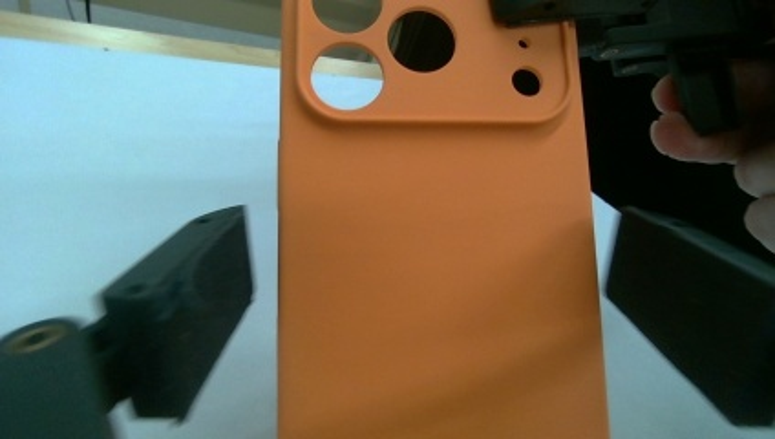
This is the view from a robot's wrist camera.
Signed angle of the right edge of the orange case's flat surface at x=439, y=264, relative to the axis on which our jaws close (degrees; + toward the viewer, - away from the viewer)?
-6

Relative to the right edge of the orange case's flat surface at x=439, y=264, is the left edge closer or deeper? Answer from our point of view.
Closer

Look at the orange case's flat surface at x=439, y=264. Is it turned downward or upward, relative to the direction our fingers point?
Up

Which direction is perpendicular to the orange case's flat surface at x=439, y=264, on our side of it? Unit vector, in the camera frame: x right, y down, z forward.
x=0.10, y=-0.09, z=-0.99

